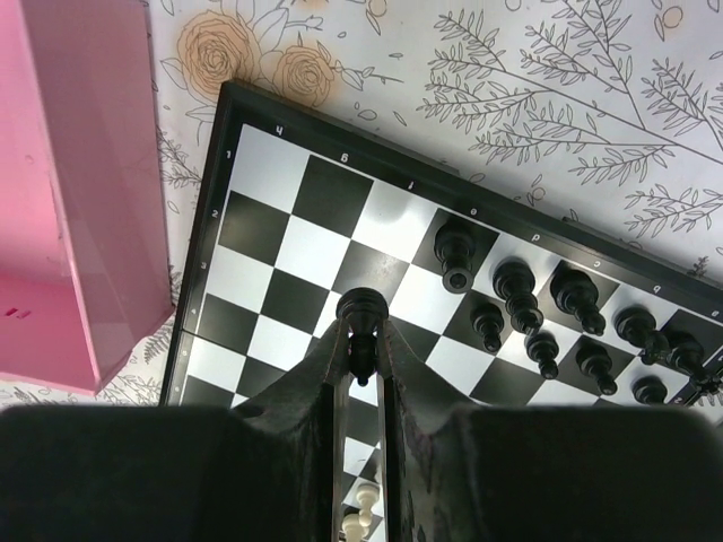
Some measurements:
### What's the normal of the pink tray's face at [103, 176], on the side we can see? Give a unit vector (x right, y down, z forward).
x=0.99, y=0.16, z=-0.04

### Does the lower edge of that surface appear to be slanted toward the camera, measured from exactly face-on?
No

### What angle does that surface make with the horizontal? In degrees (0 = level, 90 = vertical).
89°

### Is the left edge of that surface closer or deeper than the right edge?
Closer

